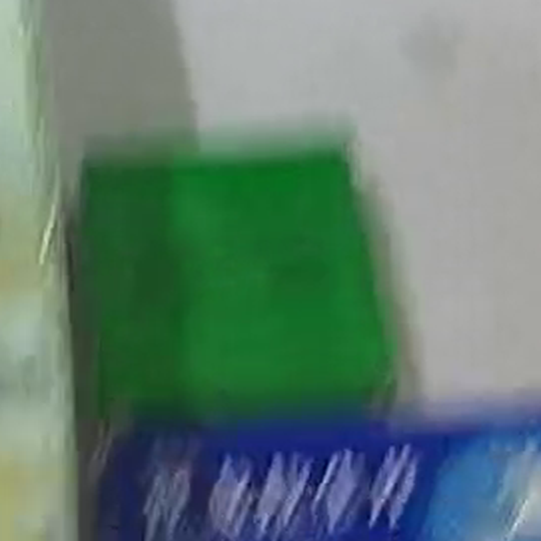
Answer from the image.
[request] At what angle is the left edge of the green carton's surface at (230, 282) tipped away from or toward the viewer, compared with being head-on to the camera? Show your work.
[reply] Normal (right, down, forward): [0.12, -0.58, -0.81]
Result: 7° toward the viewer
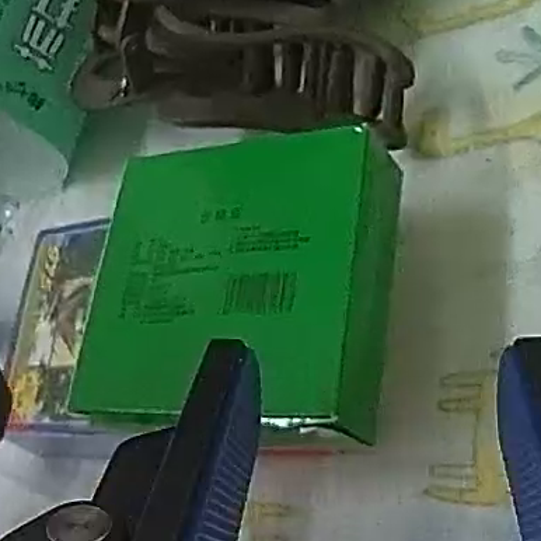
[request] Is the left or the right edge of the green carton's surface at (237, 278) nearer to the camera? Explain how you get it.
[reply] Normal (right, down, forward): [-0.46, -0.41, -0.78]
Result: the right edge
